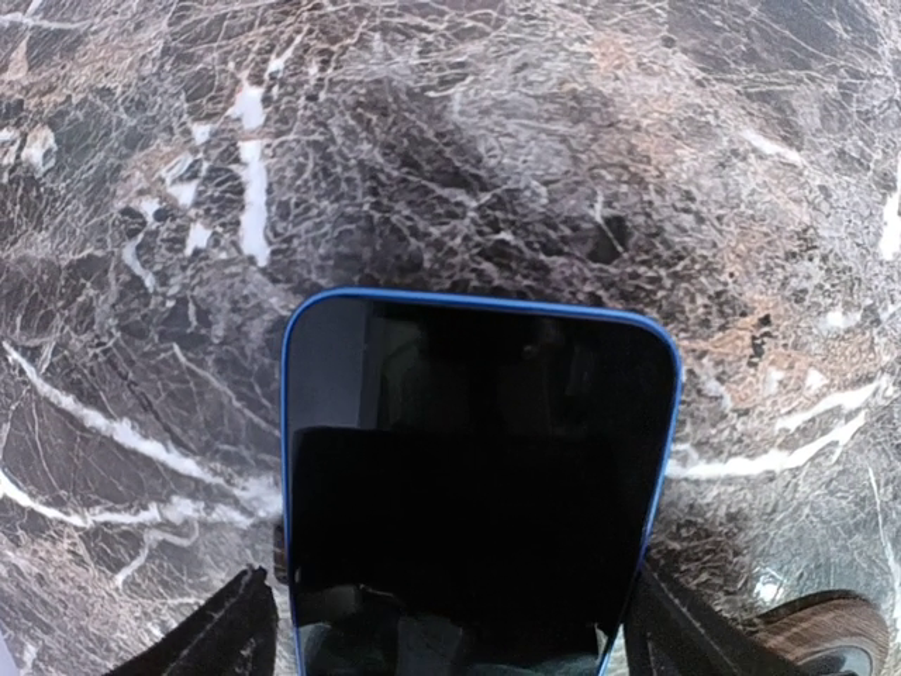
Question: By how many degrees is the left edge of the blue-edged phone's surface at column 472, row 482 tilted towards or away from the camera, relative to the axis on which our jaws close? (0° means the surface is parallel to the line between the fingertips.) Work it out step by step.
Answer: Normal (right, down, forward): x=-0.04, y=0.11, z=-0.99
Line between the fingertips: x=1.00, y=-0.02, z=0.01
Result: away by 3°

